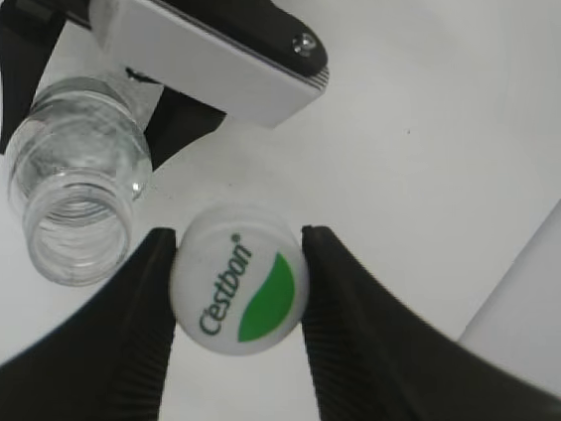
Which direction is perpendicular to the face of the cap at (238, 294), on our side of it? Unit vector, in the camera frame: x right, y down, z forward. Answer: [0.05, 0.22, -0.97]
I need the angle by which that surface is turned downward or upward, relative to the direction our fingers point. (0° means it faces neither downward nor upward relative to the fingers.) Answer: up by 17 degrees
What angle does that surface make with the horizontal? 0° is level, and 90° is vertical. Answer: 18 degrees
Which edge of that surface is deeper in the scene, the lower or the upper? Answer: lower
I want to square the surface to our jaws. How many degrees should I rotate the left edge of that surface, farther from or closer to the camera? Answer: turn it closer to the camera by 3 degrees
